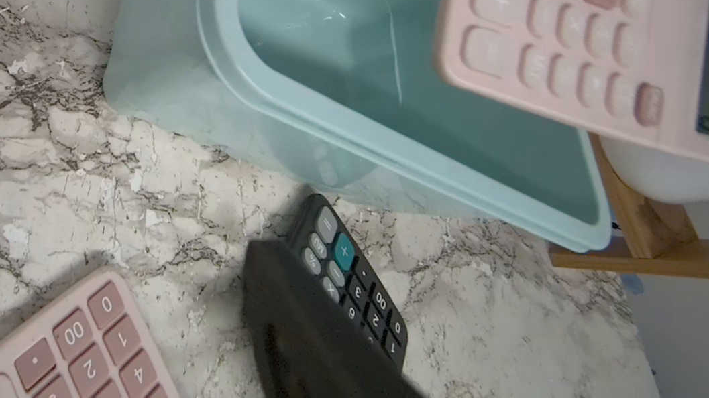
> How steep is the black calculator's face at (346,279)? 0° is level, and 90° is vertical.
6°
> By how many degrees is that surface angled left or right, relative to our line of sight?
right by 55°
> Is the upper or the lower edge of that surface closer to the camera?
the lower edge
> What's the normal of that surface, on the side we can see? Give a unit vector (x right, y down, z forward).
[0.83, -0.18, -0.53]
